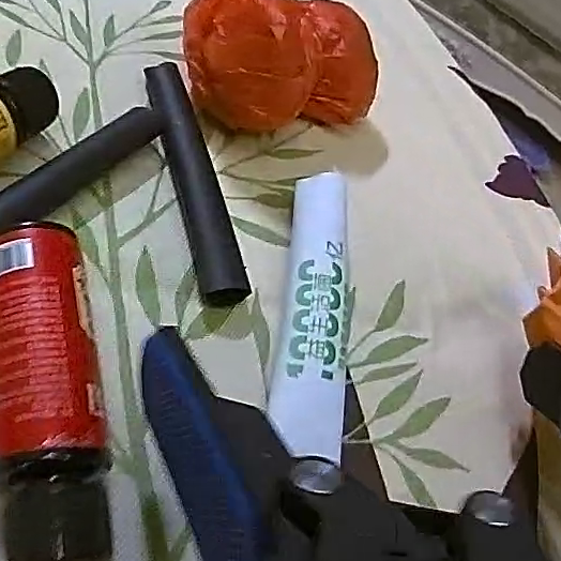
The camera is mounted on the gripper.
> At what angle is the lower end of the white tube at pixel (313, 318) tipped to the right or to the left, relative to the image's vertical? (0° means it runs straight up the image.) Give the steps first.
Ends: lower (295, 462); upper (319, 173)
Result: 5 degrees to the left
